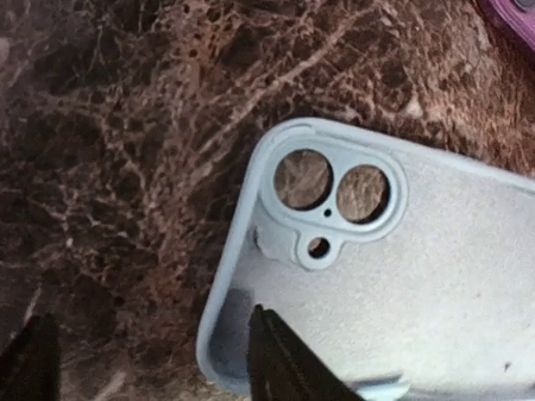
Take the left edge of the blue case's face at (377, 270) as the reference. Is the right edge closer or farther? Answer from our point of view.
Farther

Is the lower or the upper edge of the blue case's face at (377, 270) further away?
Lower

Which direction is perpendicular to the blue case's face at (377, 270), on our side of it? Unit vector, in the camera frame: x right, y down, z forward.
[0.15, 0.17, -0.97]

